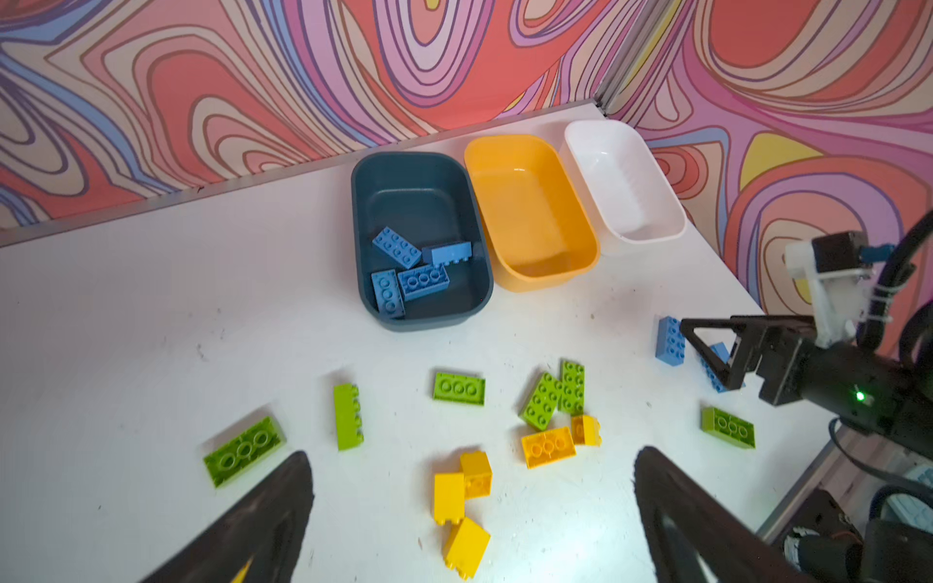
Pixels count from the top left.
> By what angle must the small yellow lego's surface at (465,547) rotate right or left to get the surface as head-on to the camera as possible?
turn it 11° left
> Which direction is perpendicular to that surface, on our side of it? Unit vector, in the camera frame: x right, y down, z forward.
(0.19, -0.40, -0.90)
